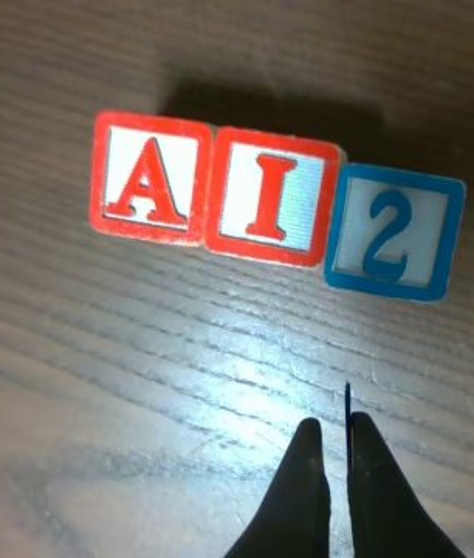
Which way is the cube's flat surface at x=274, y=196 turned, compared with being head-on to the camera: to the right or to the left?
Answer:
left
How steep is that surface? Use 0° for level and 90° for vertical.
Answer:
2°
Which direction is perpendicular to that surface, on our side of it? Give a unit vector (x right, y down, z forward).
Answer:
x=-0.24, y=0.19, z=-0.95
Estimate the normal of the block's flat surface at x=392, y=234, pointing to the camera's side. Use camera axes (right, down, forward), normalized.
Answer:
x=-0.25, y=0.20, z=-0.95
